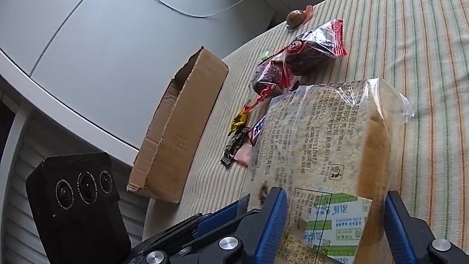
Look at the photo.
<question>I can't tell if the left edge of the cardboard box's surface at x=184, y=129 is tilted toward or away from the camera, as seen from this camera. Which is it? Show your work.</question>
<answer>Normal (right, down, forward): (0.67, -0.09, -0.74)
Result: Toward the camera.</answer>
